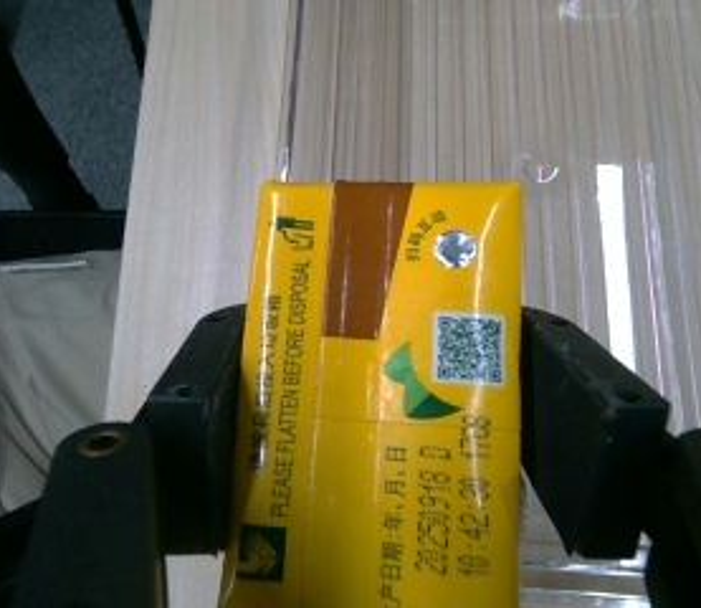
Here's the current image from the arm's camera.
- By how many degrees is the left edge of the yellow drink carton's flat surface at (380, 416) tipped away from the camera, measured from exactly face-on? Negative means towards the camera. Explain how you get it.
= Normal (right, down, forward): (-0.05, -0.20, -0.98)
Result: 0
